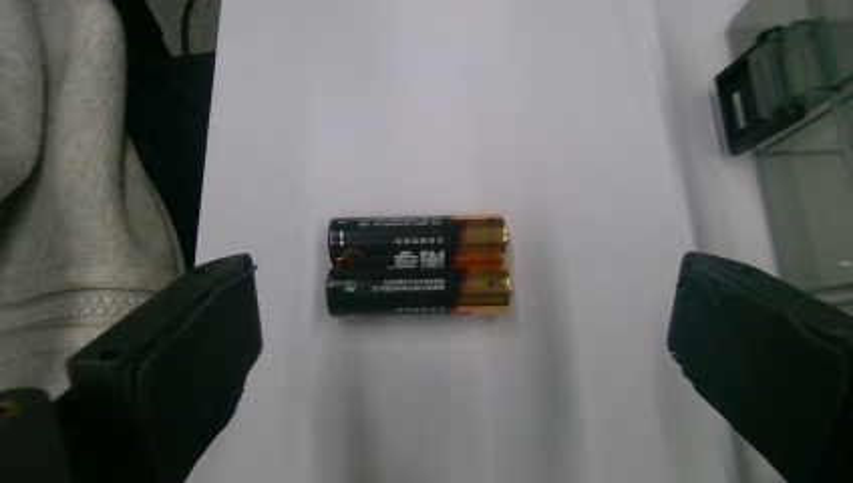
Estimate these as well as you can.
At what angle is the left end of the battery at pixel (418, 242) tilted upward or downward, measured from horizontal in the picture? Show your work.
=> Ends: left (328, 244); right (508, 240)
Result: 1° down
